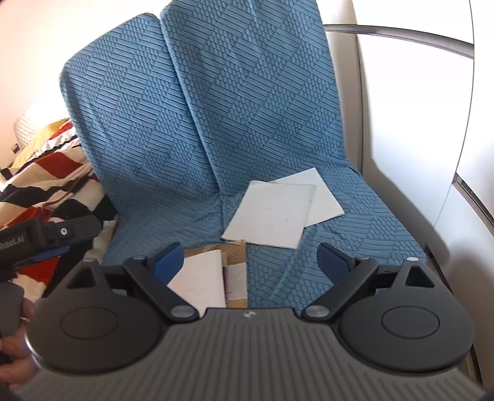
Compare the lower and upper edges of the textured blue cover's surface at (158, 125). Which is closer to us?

upper

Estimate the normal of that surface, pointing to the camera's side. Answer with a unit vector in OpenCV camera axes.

(-0.06, 0.57, -0.82)

